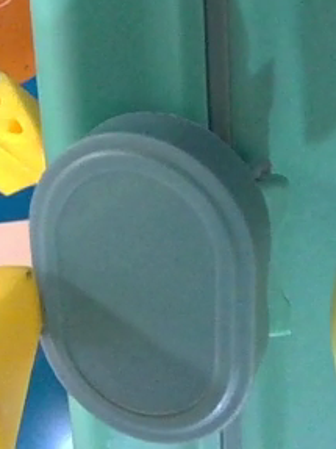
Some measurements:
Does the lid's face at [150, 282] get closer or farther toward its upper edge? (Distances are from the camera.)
Closer
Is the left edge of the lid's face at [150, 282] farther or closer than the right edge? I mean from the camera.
Farther
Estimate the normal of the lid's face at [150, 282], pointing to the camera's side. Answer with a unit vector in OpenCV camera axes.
[-0.28, 0.46, -0.84]
